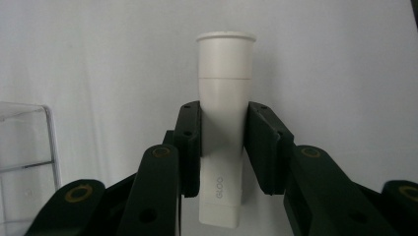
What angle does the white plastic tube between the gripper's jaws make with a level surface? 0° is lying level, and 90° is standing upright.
10 degrees

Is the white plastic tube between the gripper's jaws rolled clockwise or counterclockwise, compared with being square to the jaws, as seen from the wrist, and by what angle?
1 degree CW

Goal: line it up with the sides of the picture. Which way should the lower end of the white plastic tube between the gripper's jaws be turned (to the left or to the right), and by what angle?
Turn it 1 degree right

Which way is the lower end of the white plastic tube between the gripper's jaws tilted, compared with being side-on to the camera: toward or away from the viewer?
Away

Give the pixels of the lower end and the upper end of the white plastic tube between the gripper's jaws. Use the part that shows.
(221, 226) and (226, 31)

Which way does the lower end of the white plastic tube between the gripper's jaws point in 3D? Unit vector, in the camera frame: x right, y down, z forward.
[-0.01, 0.99, 0.15]

